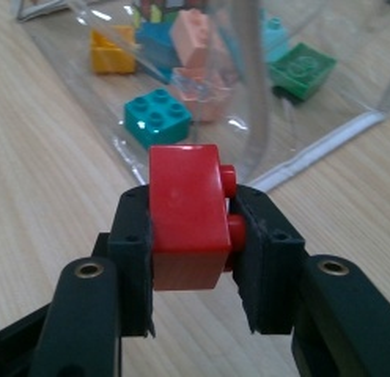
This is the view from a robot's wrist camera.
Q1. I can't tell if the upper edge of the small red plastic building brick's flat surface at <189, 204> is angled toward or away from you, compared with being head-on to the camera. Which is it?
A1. Away.

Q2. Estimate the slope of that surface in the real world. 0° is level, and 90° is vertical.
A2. 8 deg.

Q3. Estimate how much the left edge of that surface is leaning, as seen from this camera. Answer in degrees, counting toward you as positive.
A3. 3

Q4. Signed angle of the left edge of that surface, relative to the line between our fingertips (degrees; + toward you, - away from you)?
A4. -2

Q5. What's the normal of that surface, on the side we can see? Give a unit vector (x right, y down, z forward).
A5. (0.05, -0.54, -0.84)

